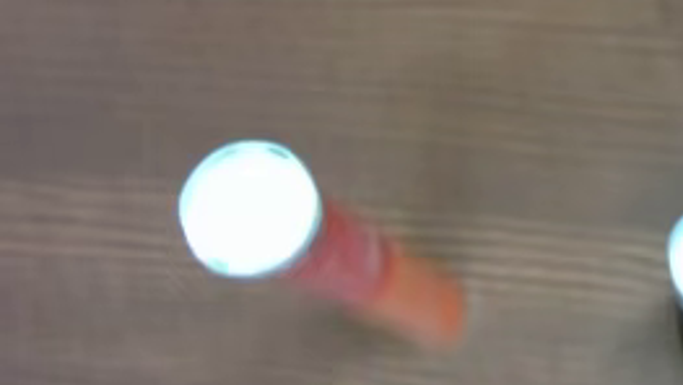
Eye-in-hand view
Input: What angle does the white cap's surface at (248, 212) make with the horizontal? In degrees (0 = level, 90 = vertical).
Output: 6°
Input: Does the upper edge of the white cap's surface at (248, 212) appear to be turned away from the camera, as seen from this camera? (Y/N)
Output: Y
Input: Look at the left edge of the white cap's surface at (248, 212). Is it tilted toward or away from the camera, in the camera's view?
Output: away
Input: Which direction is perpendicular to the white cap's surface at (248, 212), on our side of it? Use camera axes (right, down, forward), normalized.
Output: [-0.34, -0.29, -0.90]
